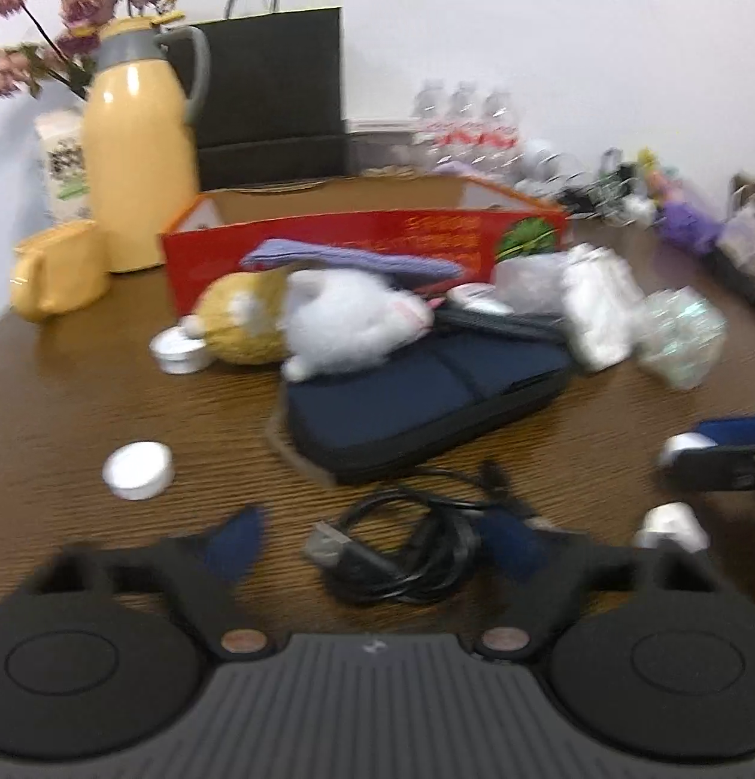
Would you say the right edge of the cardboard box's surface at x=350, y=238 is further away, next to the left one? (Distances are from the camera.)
yes

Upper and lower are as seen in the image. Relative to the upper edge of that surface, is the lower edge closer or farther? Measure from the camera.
farther

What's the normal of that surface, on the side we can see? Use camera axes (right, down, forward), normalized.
x=0.21, y=0.58, z=-0.79

